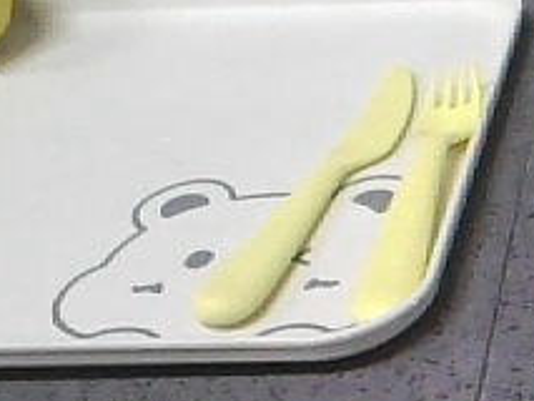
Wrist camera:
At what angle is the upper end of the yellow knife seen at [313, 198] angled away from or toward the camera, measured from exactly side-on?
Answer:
48 degrees away.
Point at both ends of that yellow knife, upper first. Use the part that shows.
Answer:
[418, 78] and [205, 323]
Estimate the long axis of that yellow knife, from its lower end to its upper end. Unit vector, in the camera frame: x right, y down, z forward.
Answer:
[0.46, -0.52, 0.72]
